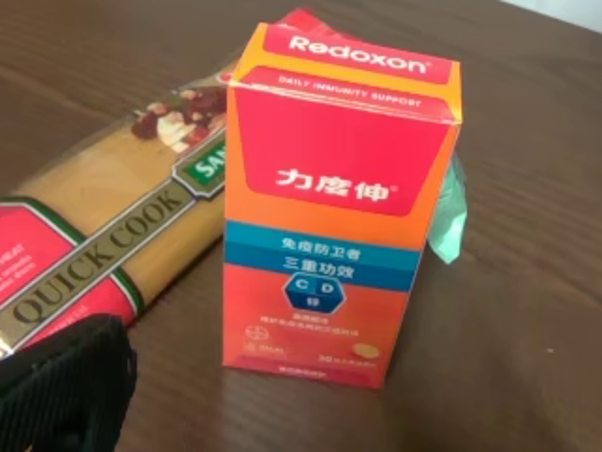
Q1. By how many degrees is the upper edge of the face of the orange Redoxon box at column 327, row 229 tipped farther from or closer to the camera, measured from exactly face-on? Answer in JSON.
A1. {"direction": "closer", "degrees": 46}

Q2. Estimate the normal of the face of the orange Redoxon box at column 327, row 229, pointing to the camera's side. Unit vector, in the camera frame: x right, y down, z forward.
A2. [-0.16, 0.71, -0.69]

